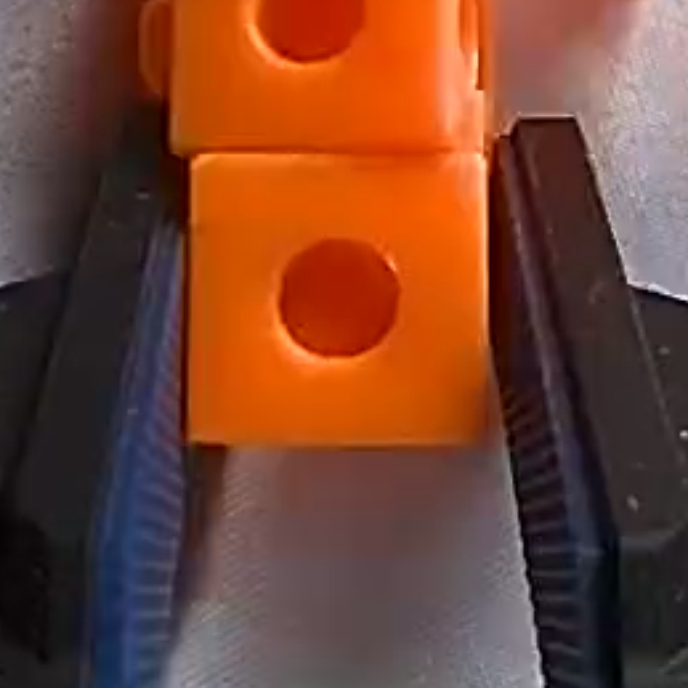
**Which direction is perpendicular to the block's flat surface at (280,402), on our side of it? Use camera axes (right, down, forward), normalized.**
[0.05, 0.16, -0.99]

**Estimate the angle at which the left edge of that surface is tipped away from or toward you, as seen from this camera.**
Toward me by 1 degree

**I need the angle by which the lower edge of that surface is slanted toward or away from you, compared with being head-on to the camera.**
Away from me by 11 degrees

